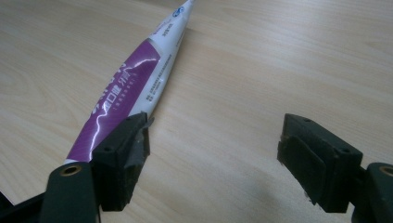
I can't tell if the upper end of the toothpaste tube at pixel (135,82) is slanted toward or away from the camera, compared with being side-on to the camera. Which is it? Away from the camera.
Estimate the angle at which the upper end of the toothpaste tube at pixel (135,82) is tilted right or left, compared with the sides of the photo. 37° right.
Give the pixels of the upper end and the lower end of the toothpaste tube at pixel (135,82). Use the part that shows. (196,3) and (71,166)
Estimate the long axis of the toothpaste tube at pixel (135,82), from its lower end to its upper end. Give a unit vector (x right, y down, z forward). x=0.41, y=-0.78, z=0.47
